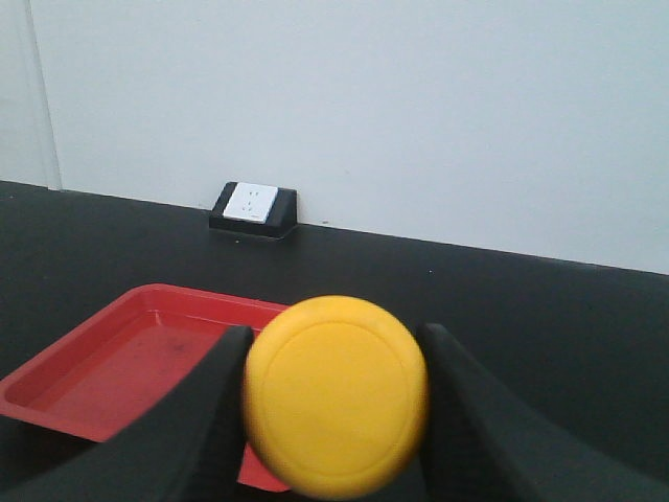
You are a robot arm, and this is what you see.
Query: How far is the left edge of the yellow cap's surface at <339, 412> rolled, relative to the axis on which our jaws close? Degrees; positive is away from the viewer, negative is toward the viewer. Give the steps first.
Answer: Normal (right, down, forward): (0.03, -0.30, -0.95)
Line between the fingertips: (1.00, 0.02, 0.02)
Result: 0
